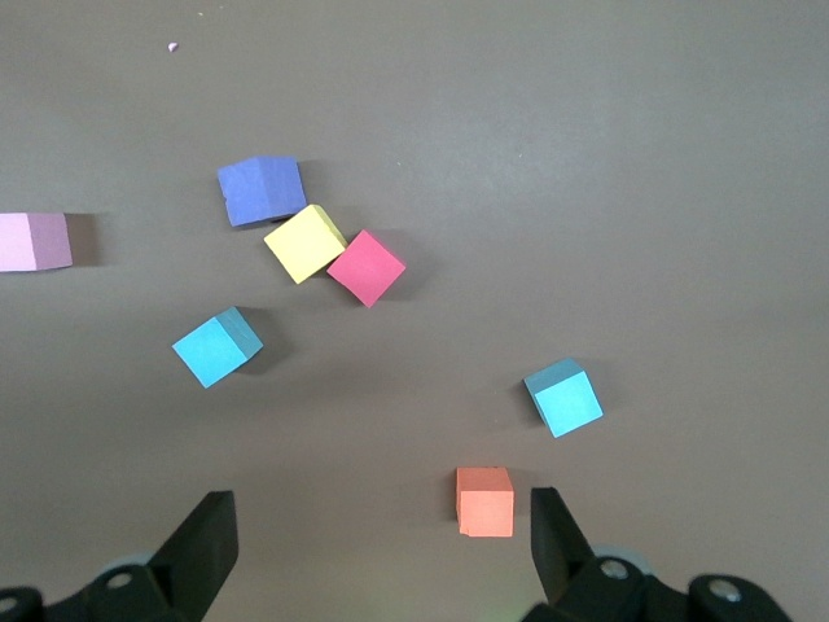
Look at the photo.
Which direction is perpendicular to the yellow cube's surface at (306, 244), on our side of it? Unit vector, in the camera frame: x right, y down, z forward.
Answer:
x=0.03, y=0.19, z=-0.98
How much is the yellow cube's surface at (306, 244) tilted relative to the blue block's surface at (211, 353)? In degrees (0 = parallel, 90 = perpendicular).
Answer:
3°
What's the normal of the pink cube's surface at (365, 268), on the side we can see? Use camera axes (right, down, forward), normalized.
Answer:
x=-0.01, y=0.17, z=-0.99
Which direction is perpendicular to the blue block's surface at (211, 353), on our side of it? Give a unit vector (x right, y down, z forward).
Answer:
x=0.00, y=0.15, z=-0.99
